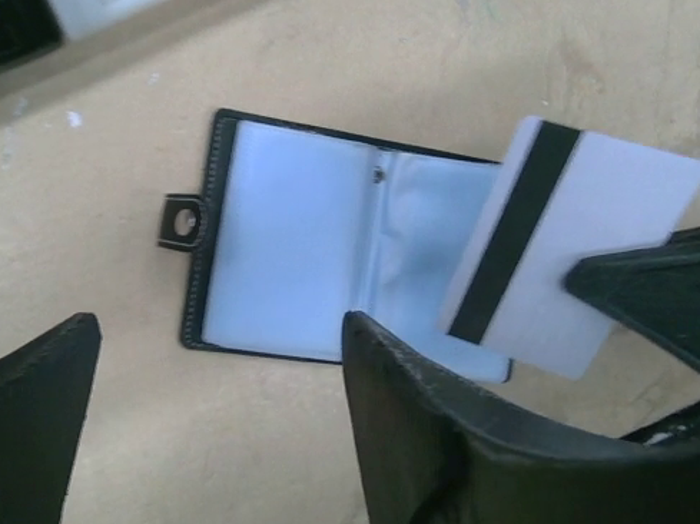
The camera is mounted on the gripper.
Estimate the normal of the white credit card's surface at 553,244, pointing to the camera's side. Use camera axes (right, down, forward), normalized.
x=-0.07, y=0.39, z=-0.92
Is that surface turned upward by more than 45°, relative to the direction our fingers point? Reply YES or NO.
NO
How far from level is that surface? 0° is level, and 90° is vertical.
31°
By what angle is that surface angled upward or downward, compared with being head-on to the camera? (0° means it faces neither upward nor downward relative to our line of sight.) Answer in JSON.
{"direction": "down", "degrees": 22}
